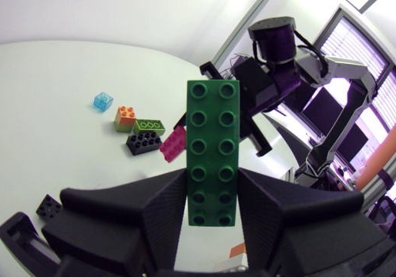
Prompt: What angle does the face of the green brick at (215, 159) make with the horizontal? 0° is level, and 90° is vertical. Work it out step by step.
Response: Normal (right, down, forward): [-0.08, 0.07, -0.99]
Up: [0.50, -0.69, -0.52]
Result: 65 deg.

